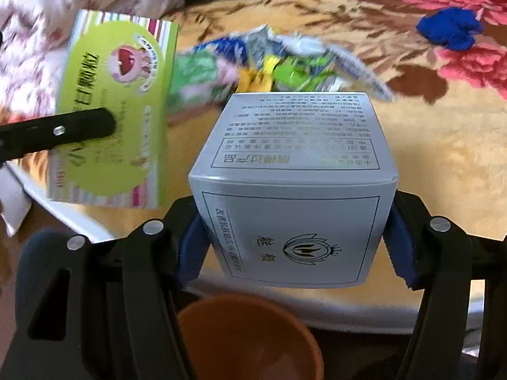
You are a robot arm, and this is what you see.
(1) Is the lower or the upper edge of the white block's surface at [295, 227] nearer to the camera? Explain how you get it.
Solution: Normal (right, down, forward): x=-0.15, y=0.67, z=-0.73
Result: the upper edge
